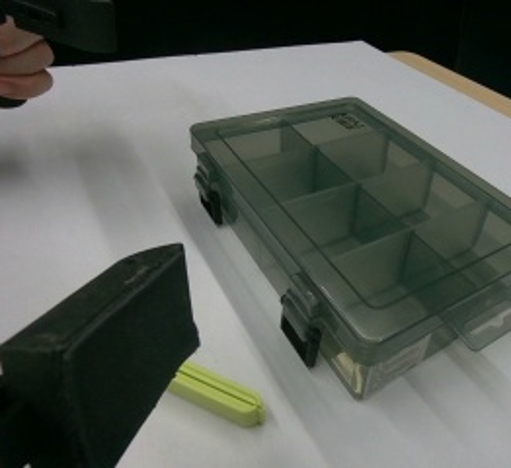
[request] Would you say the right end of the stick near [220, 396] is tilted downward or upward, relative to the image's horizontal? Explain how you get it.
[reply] Ends: right [265, 418]; left [175, 374]
Result: downward
